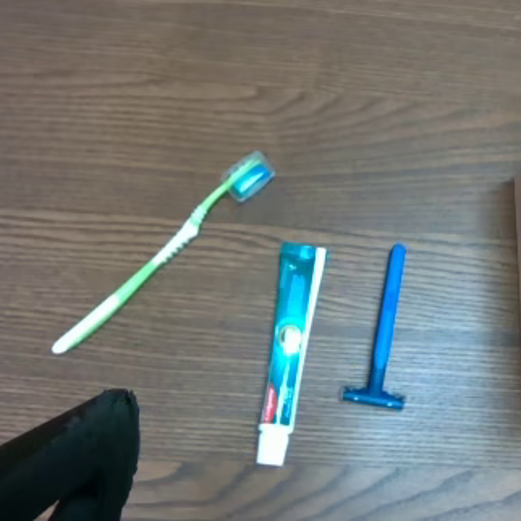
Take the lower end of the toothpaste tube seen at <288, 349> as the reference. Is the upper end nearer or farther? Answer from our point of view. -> Farther.
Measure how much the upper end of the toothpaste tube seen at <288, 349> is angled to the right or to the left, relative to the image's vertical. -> 10 degrees to the right.
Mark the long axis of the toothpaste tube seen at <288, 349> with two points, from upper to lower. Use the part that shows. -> <306, 244> and <269, 464>
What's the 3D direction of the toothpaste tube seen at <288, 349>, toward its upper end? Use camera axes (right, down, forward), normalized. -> [0.18, -0.94, 0.29]
